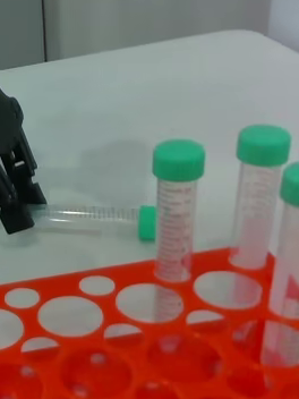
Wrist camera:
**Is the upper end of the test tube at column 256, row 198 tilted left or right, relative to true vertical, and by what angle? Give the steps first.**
Ends: upper column 267, row 125; lower column 246, row 269
Axis, lower to upper (right, down, forward): x=0.03, y=-0.81, z=-0.59
Up: x=0.04, y=-0.86, z=-0.51
Result: 0°

